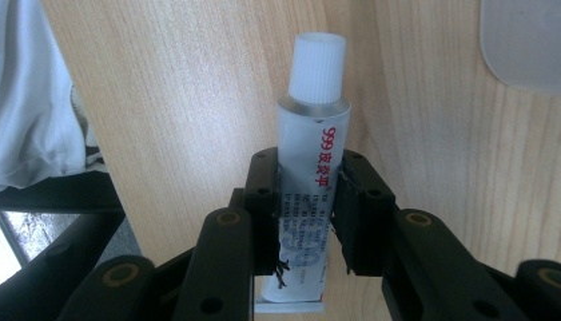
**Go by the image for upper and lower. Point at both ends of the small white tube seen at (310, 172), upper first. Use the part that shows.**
(319, 33) and (300, 316)

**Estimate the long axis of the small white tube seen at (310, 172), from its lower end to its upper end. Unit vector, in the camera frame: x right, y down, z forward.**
(0.03, -0.94, -0.34)

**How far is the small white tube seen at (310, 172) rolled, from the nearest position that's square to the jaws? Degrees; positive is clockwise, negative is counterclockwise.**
1

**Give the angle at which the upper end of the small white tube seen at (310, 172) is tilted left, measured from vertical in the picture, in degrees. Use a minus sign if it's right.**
-4

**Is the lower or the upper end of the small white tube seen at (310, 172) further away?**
lower

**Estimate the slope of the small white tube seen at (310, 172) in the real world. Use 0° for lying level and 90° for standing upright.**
1 deg

